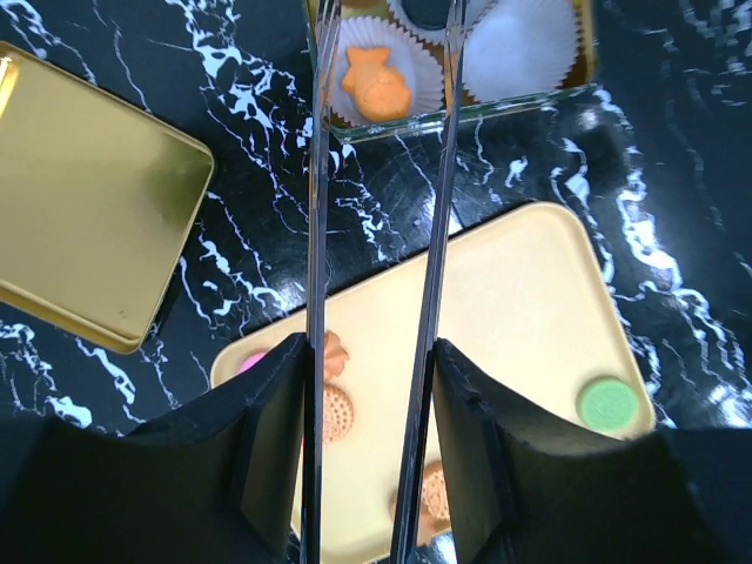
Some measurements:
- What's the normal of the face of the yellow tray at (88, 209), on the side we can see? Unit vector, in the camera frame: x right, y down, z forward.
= (-0.02, 0.19, -0.98)
